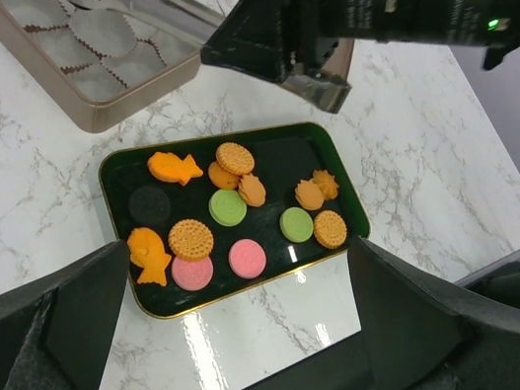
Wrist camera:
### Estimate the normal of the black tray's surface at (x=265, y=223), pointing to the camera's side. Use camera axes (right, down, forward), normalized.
x=0.44, y=-0.36, z=-0.82

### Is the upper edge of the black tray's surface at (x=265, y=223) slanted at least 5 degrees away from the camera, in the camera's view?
Yes

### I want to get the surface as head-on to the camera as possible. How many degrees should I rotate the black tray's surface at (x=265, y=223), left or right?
Turn it 28 degrees left

